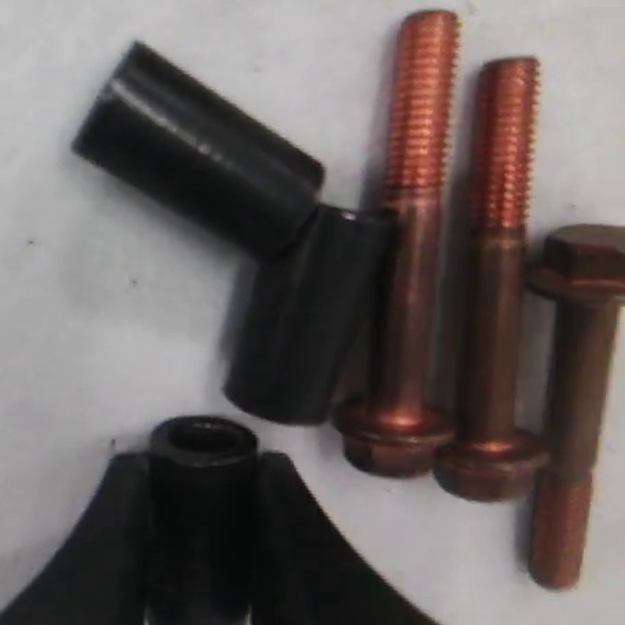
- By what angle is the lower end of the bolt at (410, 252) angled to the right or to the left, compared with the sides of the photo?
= 4 degrees to the left
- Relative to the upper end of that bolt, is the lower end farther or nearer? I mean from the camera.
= farther
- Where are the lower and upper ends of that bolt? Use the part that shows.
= (394, 477) and (429, 11)
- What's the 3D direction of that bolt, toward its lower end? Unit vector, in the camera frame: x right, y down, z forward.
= [-0.04, 0.97, 0.23]
